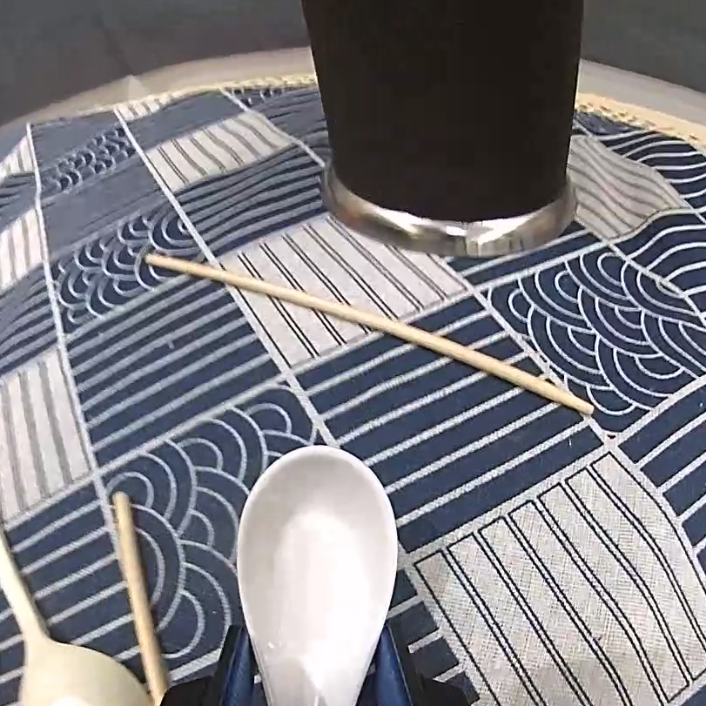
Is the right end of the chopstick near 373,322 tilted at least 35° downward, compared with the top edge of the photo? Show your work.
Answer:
Ends: right 593,411; left 144,258
Result: no
